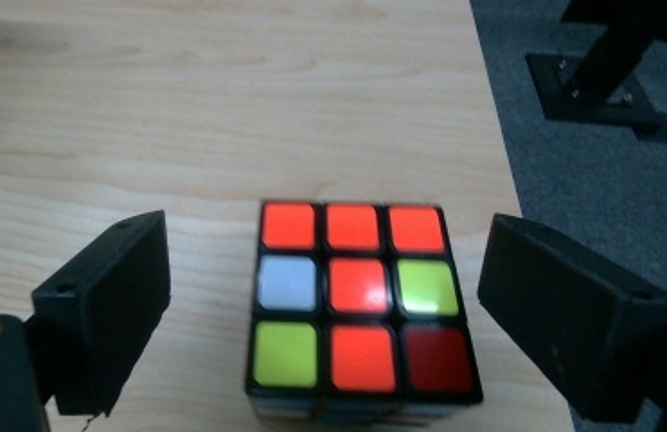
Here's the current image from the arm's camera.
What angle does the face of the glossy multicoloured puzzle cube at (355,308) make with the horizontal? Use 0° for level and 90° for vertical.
2°.
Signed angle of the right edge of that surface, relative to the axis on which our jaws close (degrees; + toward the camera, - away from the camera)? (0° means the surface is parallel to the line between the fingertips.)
3
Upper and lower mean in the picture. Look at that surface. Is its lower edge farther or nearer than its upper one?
Nearer.
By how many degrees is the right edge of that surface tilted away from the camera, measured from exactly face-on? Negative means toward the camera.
7
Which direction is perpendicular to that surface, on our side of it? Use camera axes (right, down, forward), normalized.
(0.07, -0.53, -0.85)
